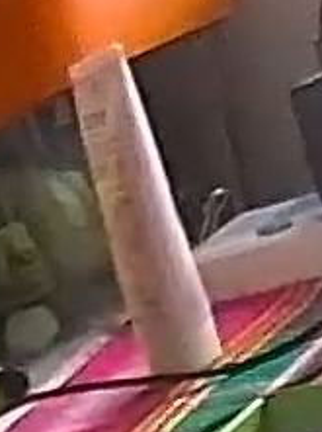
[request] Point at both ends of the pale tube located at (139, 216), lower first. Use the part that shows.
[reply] (191, 380) and (96, 50)
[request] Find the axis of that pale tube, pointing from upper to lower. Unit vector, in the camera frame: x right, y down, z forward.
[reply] [0.33, 0.94, 0.10]
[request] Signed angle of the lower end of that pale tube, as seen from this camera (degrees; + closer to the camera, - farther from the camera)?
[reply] -6
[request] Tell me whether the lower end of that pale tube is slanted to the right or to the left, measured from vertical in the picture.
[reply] to the right
